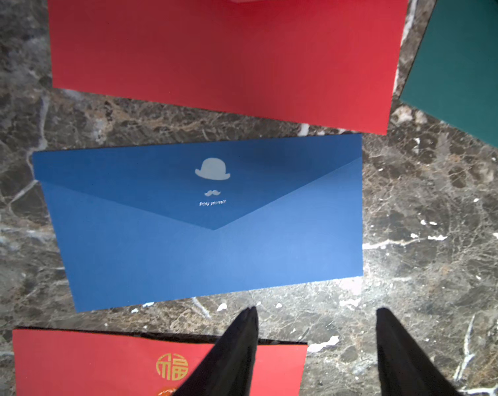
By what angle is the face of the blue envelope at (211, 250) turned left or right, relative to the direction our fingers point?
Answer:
Right by 7 deg
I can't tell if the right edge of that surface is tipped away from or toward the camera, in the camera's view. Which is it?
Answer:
Toward the camera
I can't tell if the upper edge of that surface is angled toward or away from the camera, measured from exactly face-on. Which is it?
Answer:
Toward the camera
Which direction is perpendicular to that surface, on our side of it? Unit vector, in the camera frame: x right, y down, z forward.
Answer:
[-0.14, 0.23, -0.96]
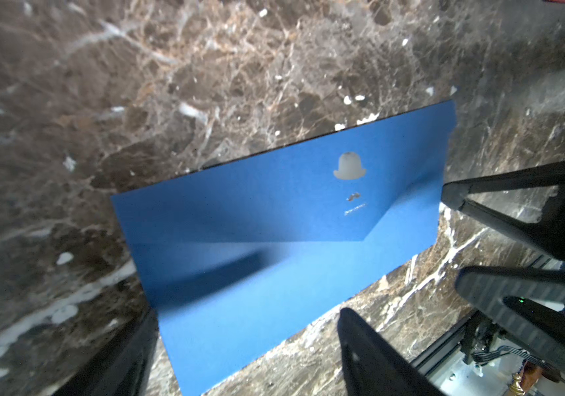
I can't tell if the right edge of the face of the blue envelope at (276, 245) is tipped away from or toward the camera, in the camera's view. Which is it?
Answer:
Away from the camera
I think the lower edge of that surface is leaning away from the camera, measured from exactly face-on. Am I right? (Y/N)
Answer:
Y
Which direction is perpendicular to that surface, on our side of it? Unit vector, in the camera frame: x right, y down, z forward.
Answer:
[0.58, 0.27, -0.77]
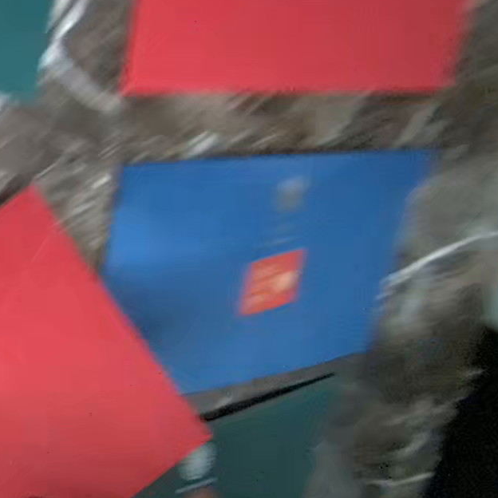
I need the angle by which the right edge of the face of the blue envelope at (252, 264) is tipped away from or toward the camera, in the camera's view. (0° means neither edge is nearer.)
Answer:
Away from the camera by 60 deg
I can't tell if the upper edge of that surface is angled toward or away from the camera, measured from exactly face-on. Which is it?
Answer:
Toward the camera
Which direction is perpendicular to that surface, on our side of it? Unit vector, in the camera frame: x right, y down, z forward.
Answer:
[0.84, 0.22, -0.49]
